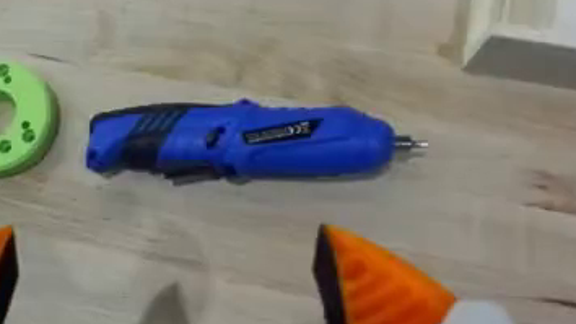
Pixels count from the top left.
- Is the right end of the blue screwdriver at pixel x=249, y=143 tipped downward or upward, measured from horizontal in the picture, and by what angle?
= downward by 1 degree
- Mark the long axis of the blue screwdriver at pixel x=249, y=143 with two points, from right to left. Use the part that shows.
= x=426, y=146 and x=87, y=140
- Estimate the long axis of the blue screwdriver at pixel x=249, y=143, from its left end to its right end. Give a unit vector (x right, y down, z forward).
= [1.00, 0.03, 0.05]
